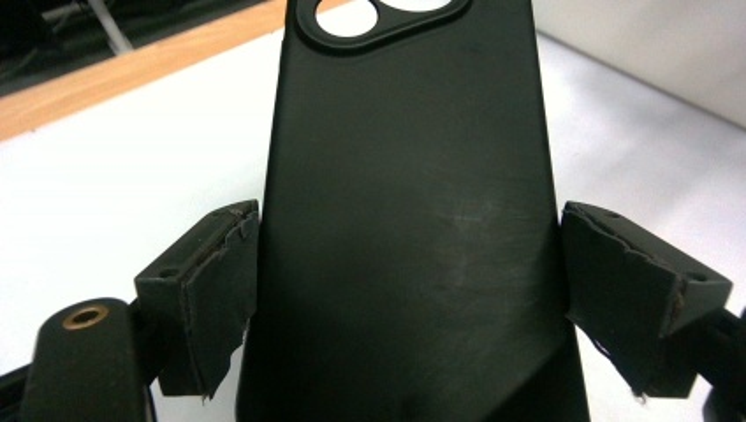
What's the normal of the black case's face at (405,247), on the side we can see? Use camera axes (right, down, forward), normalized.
x=0.01, y=-0.29, z=-0.96
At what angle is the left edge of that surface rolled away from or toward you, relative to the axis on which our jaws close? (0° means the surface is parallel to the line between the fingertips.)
toward me by 1 deg
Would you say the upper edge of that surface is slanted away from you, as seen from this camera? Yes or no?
yes
